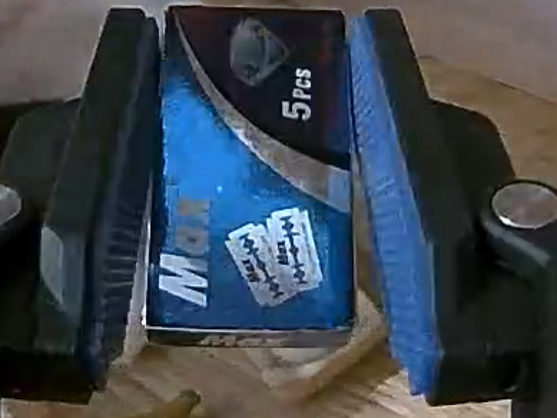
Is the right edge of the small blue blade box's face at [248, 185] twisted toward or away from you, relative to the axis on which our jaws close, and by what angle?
2° toward me
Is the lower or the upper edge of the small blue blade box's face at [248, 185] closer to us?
the lower edge
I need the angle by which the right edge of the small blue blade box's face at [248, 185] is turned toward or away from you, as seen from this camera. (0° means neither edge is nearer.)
1° toward me
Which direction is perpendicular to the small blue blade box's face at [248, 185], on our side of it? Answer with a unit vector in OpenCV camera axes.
[0.01, -0.39, -0.92]
